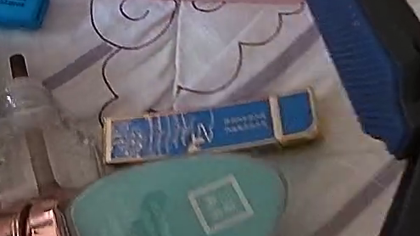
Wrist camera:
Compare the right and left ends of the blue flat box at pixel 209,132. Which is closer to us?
Right
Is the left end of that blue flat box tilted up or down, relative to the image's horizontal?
Down
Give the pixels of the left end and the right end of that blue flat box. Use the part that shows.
101,142 and 316,111
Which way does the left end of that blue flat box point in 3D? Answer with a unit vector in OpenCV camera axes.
[-0.98, 0.14, 0.15]
